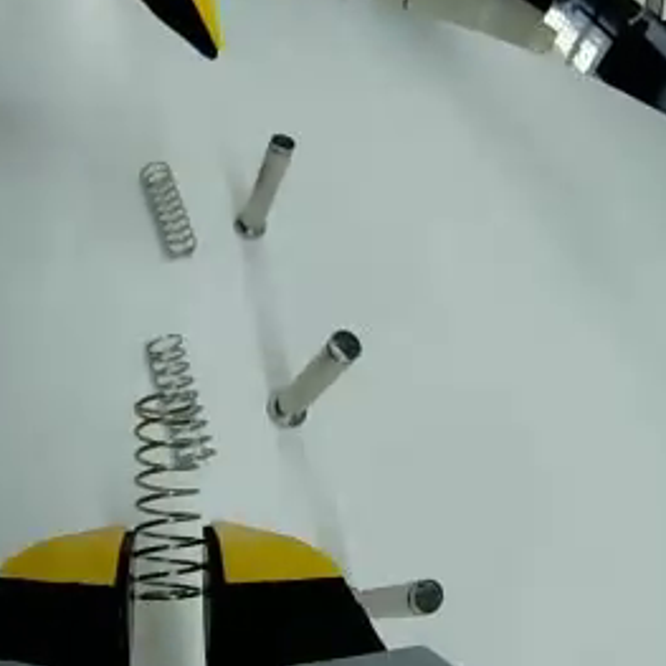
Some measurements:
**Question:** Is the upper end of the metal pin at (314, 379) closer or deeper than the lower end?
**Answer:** closer

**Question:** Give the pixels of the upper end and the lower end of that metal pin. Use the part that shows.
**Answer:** (353, 336) and (274, 421)

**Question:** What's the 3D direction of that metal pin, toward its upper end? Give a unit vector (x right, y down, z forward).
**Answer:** [0.42, -0.50, -0.76]

